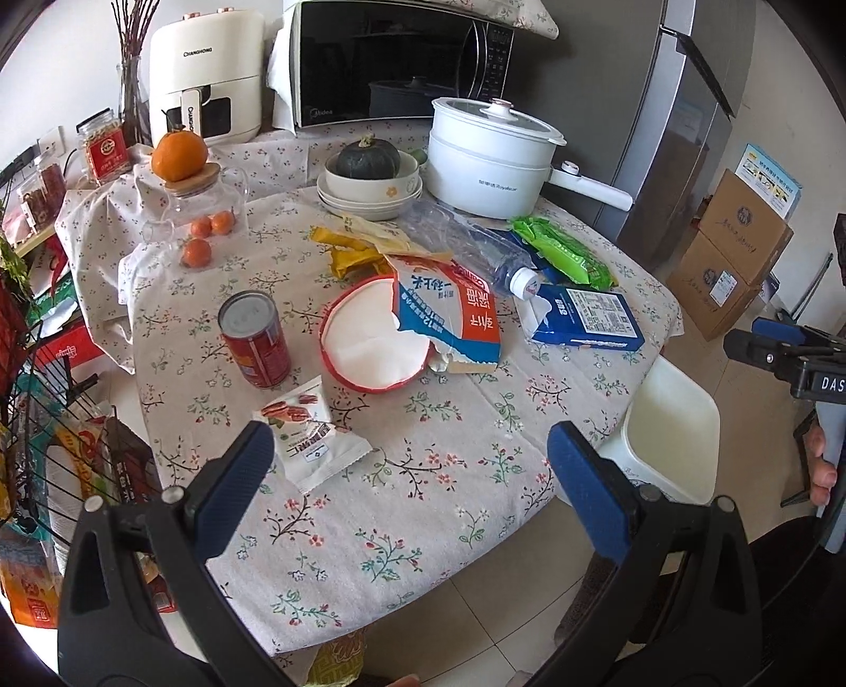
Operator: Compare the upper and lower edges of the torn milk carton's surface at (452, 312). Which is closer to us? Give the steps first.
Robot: Normal (right, down, forward): (0.58, -0.22, -0.78)
Result: Lower
